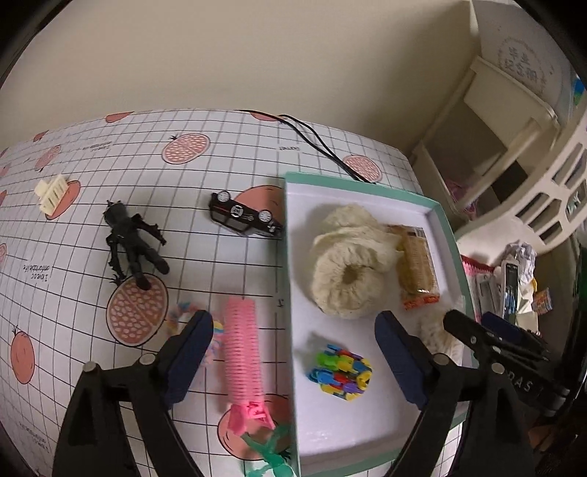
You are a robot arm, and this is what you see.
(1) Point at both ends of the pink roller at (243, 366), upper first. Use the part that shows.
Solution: (240, 296) and (250, 435)
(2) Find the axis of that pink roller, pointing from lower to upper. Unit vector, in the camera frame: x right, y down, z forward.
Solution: [-0.09, -0.87, 0.49]
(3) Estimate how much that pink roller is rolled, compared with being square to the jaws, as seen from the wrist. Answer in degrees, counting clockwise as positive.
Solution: -7
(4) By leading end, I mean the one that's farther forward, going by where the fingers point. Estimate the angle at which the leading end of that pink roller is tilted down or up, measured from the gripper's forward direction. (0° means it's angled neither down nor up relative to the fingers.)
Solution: 49 degrees up
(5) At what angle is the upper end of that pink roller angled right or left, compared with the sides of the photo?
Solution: 4 degrees left
